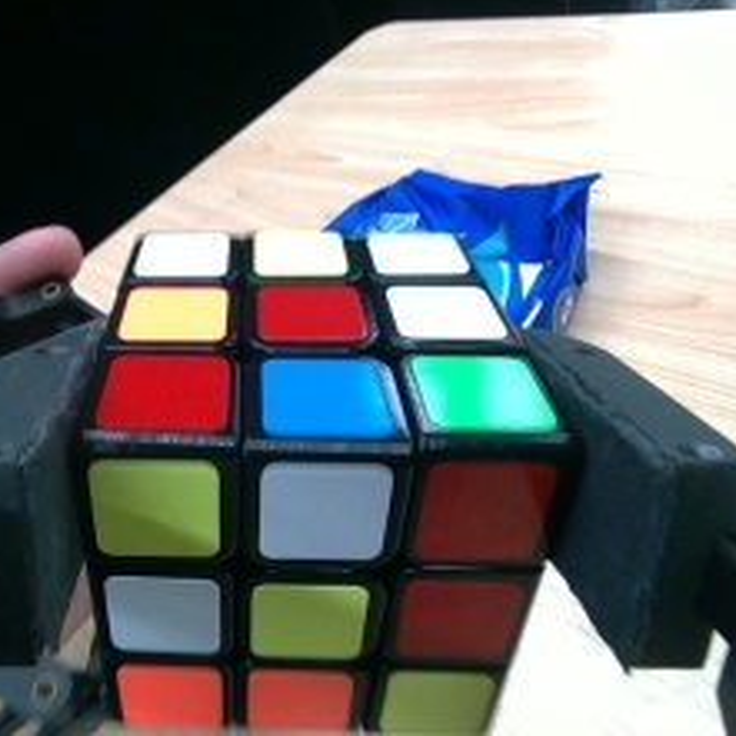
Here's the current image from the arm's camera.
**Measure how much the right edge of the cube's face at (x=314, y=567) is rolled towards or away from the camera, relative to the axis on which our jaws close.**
Away by 1°.

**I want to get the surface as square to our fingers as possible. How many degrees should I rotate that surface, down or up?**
Turn it up by 12°.

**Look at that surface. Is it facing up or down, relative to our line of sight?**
Down.

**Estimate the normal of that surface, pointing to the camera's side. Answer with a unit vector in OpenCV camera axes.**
x=0.16, y=0.53, z=-0.83

